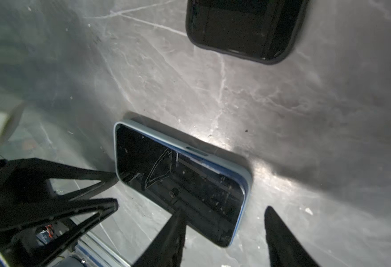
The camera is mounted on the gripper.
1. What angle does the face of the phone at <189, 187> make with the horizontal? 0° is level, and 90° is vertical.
1°.
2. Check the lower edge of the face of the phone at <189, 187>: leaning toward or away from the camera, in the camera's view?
Away.
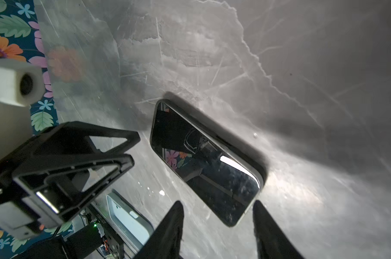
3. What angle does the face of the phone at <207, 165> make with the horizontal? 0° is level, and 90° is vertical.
3°.
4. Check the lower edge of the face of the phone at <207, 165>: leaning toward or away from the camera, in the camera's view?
Away.
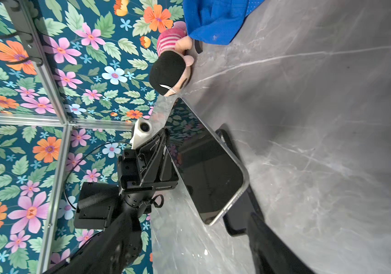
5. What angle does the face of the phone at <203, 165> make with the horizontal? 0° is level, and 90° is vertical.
14°.
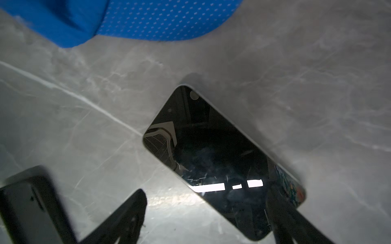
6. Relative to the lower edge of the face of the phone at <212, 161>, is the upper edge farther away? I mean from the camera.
No.
